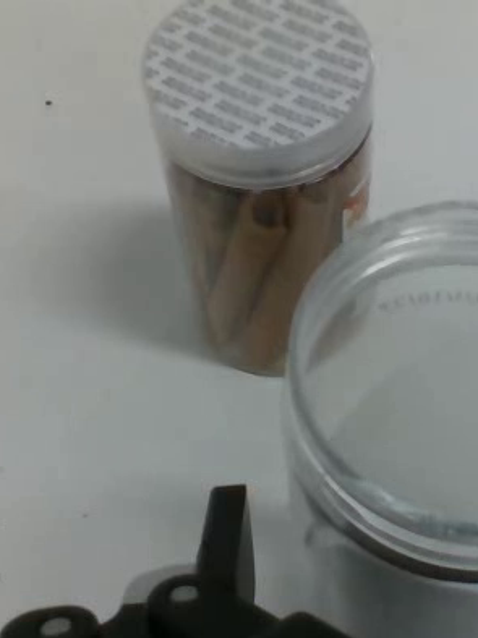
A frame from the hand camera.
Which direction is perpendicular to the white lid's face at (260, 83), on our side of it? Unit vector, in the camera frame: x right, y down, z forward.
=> (-0.09, -0.53, -0.85)
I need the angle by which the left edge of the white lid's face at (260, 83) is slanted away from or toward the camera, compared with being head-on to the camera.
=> 5 degrees away from the camera
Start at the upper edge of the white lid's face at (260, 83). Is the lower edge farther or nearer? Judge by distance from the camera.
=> Nearer
